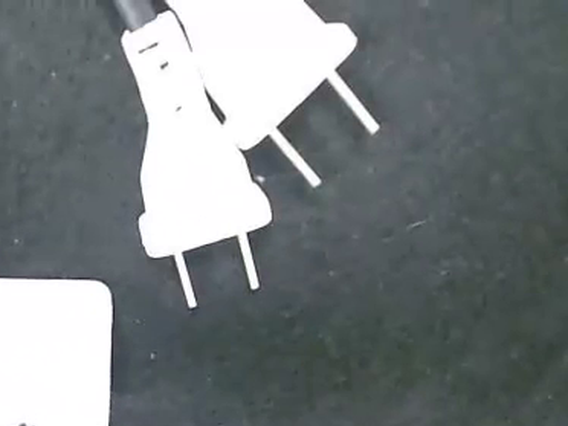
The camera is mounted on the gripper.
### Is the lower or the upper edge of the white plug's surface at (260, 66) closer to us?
Upper.

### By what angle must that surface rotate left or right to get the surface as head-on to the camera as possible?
Turn it 2 deg left.

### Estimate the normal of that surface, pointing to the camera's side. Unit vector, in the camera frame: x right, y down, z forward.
(0.06, 0.36, -0.93)

